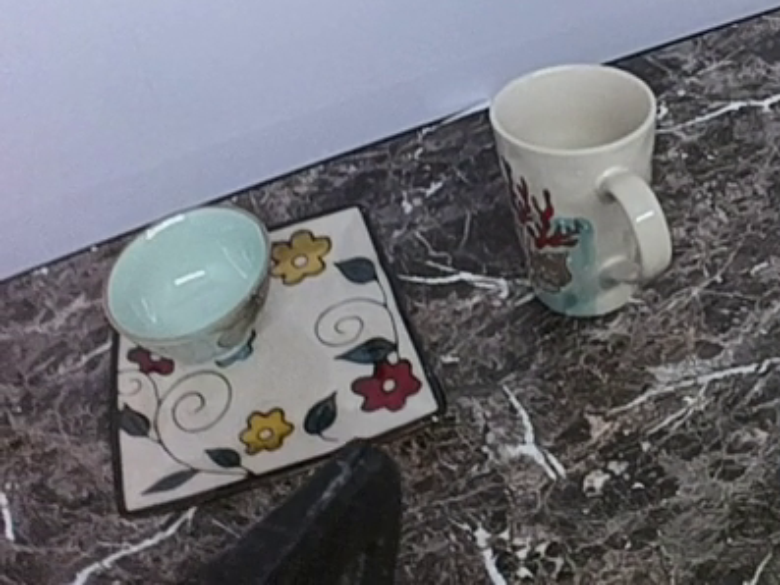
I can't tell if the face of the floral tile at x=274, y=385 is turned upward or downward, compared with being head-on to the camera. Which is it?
Up
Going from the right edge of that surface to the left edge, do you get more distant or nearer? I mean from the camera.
More distant
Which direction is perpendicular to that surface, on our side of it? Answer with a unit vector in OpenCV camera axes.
[-0.23, -0.68, -0.70]
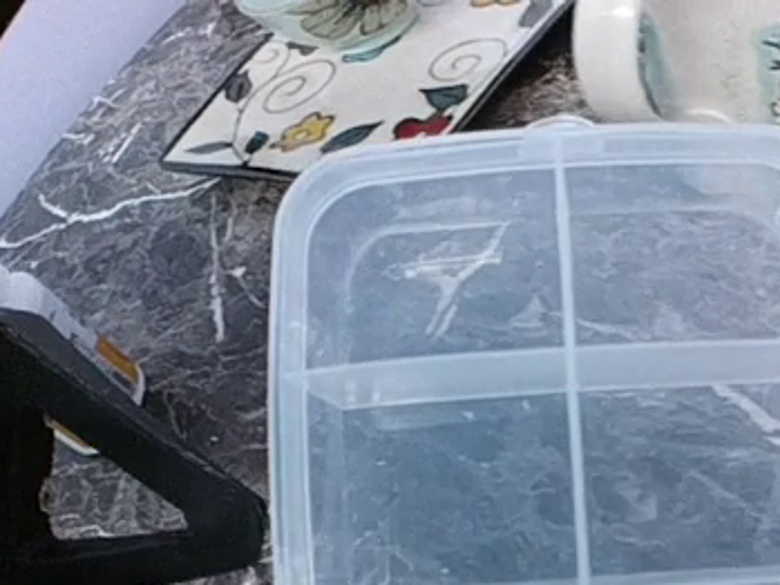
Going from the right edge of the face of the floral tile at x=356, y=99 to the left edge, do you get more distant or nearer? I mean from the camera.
More distant
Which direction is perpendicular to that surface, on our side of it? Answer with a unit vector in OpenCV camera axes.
[-0.42, -0.61, -0.67]
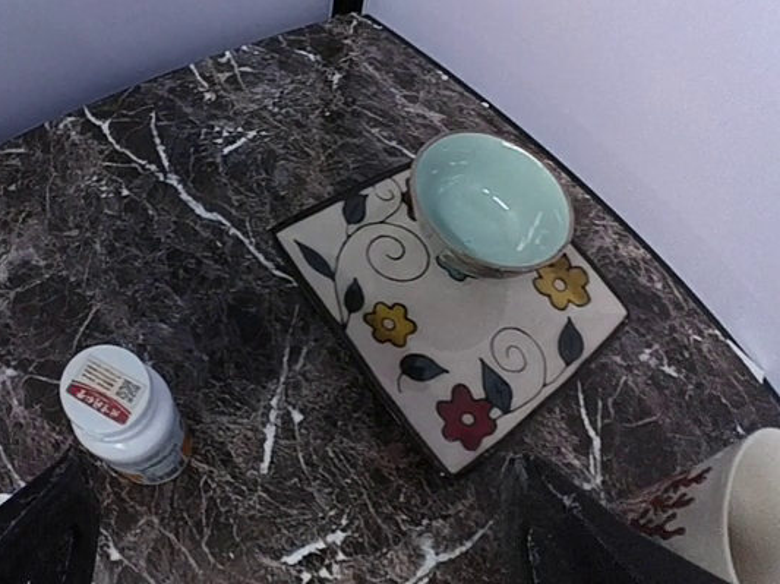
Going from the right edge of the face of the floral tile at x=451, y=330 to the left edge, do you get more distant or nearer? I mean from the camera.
Nearer
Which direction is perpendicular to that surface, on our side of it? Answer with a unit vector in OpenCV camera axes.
[0.23, -0.50, -0.83]
